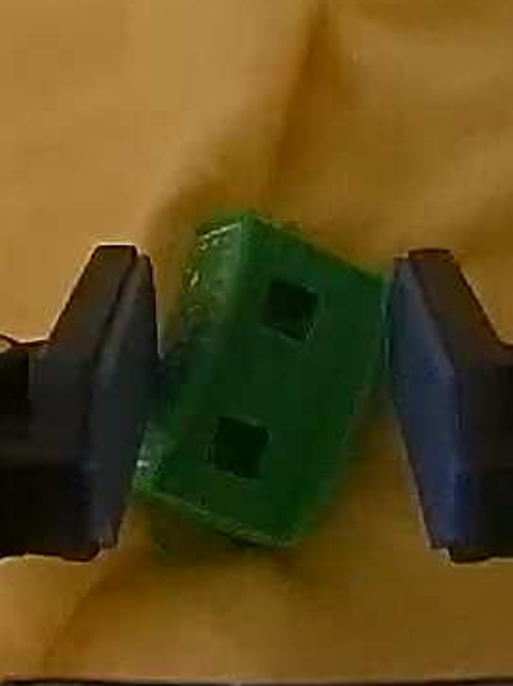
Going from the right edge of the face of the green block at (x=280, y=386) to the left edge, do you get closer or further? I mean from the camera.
Closer.

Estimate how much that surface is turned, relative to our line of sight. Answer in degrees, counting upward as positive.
-2

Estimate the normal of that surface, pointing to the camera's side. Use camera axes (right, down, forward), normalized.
(0.39, 0.00, -0.92)

